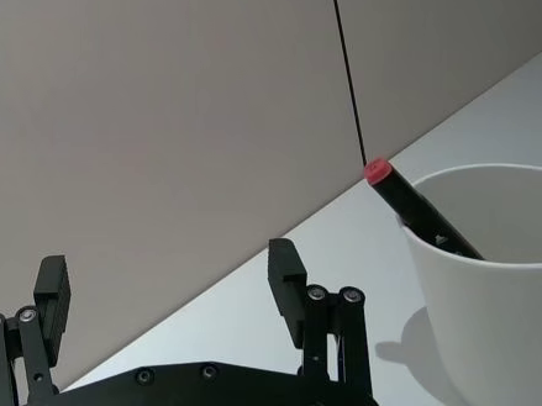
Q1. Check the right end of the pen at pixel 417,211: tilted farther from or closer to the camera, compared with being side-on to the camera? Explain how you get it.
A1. Ends: right 473,265; left 367,164
Axis, left to right (right, down, forward): x=0.65, y=0.56, z=0.51
Result: farther

